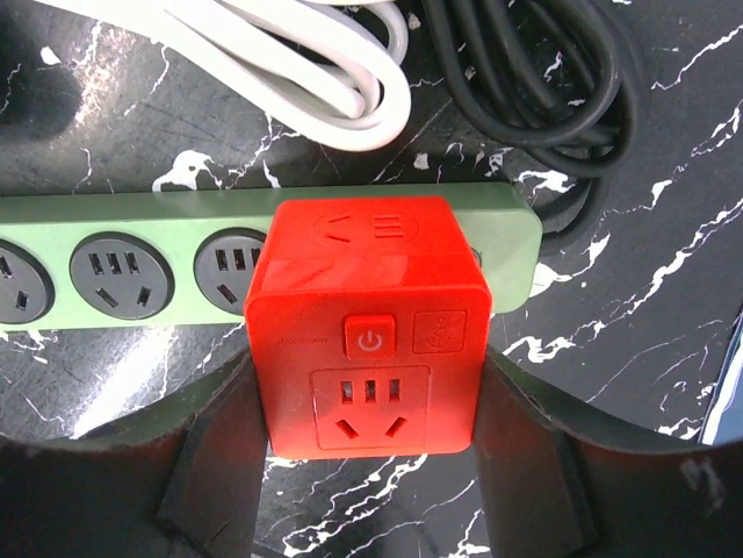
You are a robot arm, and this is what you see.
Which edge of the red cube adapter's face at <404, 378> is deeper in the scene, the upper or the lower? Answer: Lower.
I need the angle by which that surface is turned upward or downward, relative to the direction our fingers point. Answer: Up by 20°.
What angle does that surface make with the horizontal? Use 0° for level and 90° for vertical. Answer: 1°.
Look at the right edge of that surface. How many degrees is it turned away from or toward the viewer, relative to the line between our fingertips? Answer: Away by 3°.
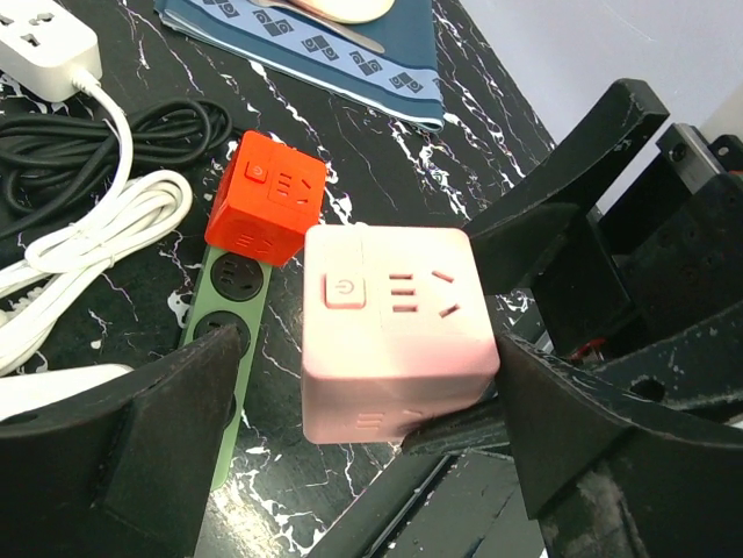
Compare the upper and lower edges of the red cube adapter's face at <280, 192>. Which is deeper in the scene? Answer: Upper.
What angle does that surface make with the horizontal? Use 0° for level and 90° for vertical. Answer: 1°.
